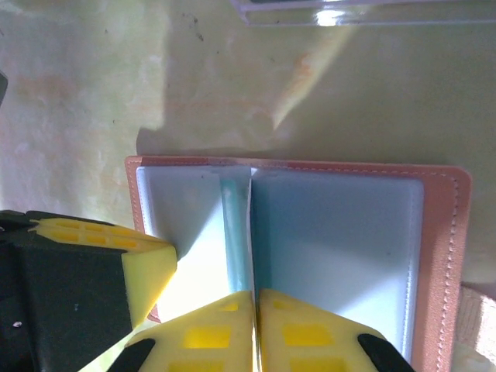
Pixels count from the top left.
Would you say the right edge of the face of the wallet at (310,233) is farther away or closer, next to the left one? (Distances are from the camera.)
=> Closer
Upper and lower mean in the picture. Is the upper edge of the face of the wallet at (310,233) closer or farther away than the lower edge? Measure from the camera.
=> Closer
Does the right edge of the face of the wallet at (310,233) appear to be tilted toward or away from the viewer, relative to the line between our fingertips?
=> Toward the viewer
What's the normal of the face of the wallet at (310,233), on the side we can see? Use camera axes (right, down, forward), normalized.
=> (-0.50, 0.23, -0.83)
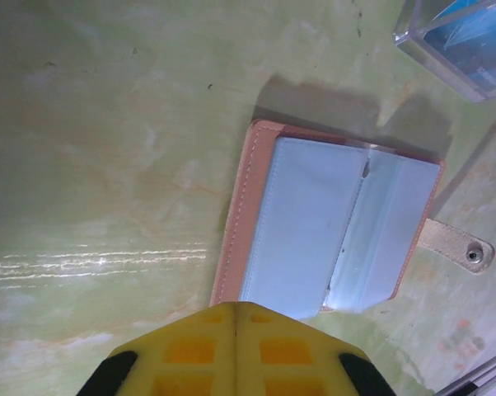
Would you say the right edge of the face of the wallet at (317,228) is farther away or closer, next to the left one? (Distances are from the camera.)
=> Farther away
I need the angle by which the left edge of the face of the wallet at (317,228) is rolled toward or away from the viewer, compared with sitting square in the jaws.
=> 28 degrees toward the viewer
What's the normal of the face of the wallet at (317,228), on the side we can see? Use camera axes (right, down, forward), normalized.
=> (0.50, 0.31, -0.81)
